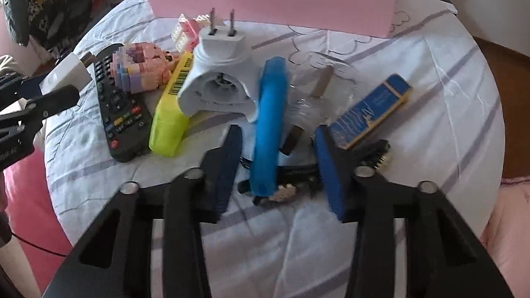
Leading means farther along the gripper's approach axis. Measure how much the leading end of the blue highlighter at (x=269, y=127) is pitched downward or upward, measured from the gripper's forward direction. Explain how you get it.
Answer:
Ends: upper (x=277, y=56); lower (x=261, y=197)
Axis, lower to upper (right, down, forward): x=0.11, y=-0.88, z=0.46
Fingers: x=0.05, y=-0.55, z=0.83
Result: 29° up
